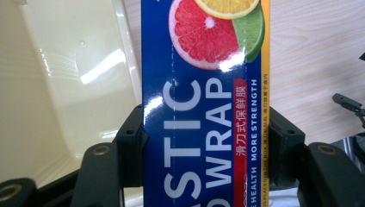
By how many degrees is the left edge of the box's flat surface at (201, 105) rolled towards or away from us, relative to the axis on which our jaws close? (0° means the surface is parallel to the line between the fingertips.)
2 deg towards

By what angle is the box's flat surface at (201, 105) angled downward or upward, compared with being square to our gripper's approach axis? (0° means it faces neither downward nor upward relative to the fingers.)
16 deg up

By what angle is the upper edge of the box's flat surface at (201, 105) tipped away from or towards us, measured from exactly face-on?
2 deg towards

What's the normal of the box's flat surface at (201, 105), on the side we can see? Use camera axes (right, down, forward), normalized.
[0.03, 0.02, -1.00]

